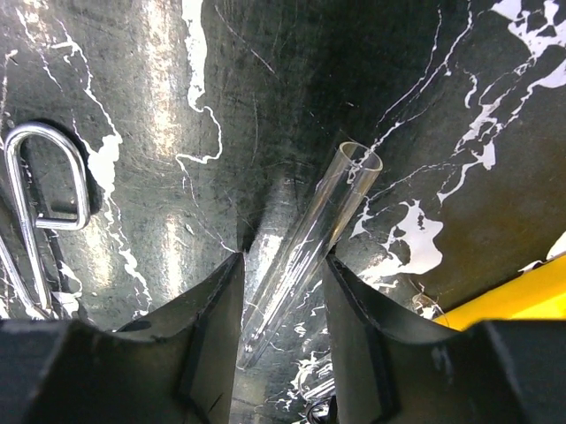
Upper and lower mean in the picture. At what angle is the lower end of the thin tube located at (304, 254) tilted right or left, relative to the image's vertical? 31° left.
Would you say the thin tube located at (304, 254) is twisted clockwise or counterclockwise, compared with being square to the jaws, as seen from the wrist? Clockwise.
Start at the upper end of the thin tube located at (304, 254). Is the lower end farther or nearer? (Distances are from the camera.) Farther.
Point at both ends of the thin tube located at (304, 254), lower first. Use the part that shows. (237, 364) and (367, 148)
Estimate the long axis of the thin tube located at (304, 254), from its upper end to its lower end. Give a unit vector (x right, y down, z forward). x=-0.33, y=0.70, z=0.63
